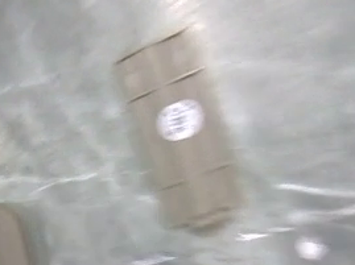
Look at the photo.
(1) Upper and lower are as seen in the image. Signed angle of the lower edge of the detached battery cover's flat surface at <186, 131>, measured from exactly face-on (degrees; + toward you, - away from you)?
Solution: 4
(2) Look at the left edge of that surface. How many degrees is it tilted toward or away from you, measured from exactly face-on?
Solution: toward by 4 deg
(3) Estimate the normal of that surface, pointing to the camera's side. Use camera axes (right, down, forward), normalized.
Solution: [0.06, -0.06, -1.00]
